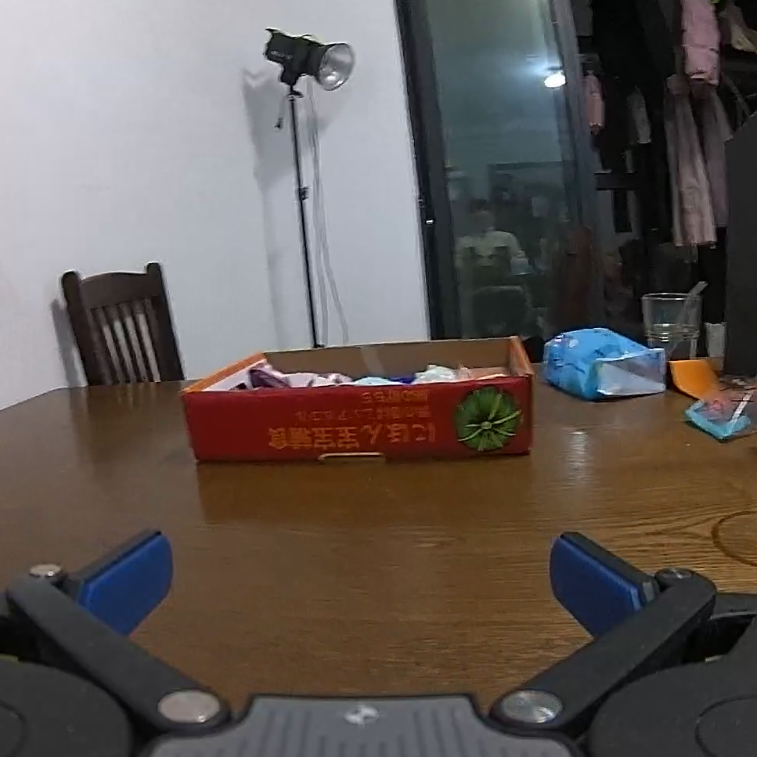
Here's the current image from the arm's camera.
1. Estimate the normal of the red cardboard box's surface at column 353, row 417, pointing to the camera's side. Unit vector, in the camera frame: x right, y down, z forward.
(-0.16, 0.27, -0.95)
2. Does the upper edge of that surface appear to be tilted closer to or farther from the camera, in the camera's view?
closer
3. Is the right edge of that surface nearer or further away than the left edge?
nearer
